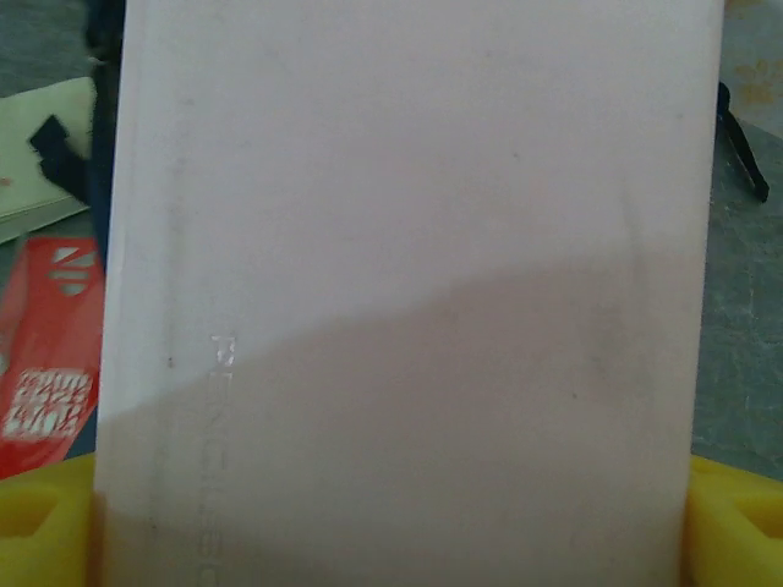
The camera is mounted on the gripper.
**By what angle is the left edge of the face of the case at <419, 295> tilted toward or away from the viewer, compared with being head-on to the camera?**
toward by 4 degrees

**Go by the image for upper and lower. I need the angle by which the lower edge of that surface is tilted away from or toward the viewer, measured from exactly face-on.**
toward by 3 degrees

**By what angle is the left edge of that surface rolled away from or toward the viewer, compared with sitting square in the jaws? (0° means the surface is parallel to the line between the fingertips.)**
toward by 1 degree

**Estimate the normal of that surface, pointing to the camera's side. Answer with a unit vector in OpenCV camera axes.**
x=0.01, y=-0.05, z=-1.00

